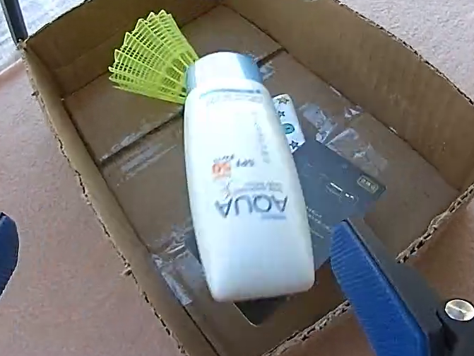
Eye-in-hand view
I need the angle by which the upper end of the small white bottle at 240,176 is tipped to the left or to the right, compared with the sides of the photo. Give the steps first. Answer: Ends: upper 213,53; lower 263,299
Result: left by 12 deg
